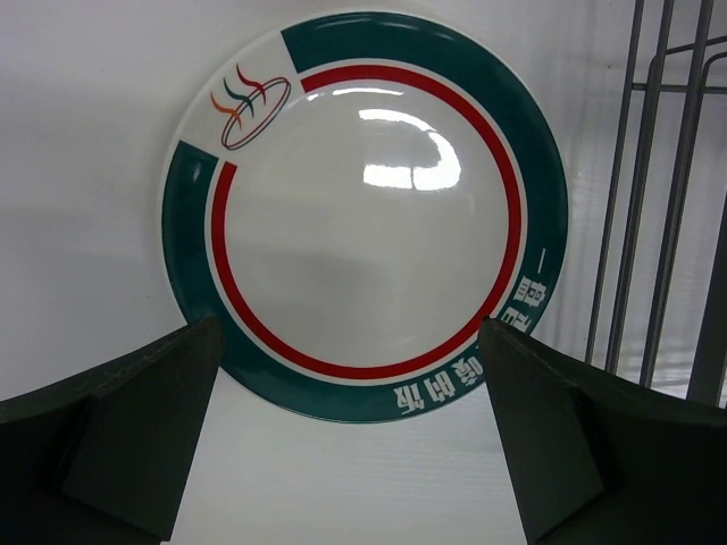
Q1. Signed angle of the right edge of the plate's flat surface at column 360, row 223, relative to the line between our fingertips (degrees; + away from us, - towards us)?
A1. 9

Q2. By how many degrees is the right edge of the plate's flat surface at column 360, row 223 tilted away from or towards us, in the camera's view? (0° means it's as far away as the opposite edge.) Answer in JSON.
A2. {"direction": "away", "degrees": 8}

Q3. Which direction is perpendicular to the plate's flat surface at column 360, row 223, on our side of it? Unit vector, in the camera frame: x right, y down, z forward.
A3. x=0.15, y=0.22, z=-0.96

